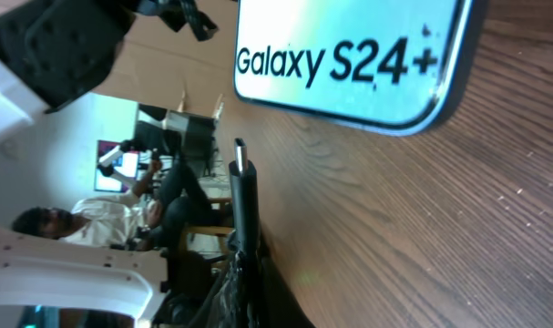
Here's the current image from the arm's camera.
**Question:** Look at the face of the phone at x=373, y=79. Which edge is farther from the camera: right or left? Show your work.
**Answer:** Normal (right, down, forward): (-0.78, 0.03, -0.62)
Result: the left edge

